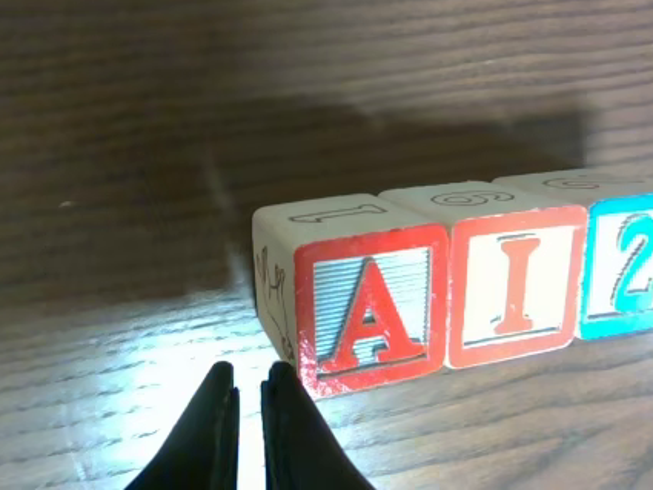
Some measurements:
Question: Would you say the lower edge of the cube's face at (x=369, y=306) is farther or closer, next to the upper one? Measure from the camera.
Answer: farther

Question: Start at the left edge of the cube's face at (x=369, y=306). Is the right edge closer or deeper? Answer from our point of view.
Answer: deeper

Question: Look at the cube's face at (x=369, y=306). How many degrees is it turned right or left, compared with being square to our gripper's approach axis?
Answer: right by 12°

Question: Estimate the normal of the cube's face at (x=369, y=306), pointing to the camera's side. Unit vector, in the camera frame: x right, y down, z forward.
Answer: x=0.35, y=0.25, z=-0.90

